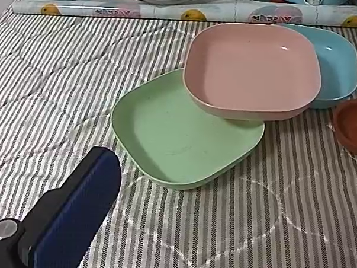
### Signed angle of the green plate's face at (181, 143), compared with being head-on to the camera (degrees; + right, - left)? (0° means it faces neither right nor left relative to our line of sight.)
-7

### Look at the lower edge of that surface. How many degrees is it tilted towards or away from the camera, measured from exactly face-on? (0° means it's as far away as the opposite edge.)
36 degrees towards

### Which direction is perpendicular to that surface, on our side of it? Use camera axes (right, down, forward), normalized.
(-0.11, -0.61, -0.79)

